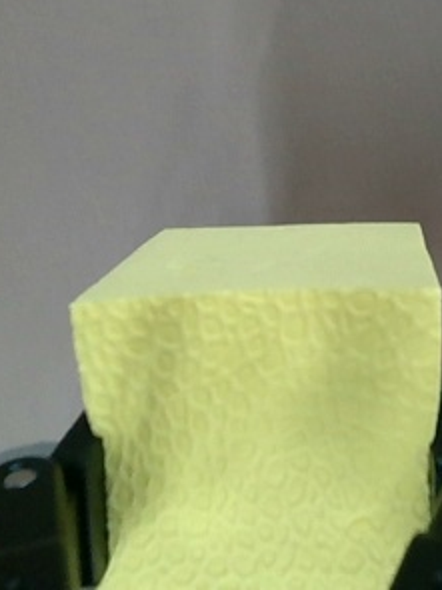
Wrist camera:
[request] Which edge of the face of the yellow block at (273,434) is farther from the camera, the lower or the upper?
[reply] lower
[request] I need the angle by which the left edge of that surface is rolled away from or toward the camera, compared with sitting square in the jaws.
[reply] 1 degree away
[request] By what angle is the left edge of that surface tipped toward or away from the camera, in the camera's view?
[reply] 4 degrees away
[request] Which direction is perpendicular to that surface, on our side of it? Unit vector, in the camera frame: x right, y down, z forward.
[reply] x=-0.14, y=0.29, z=-0.95
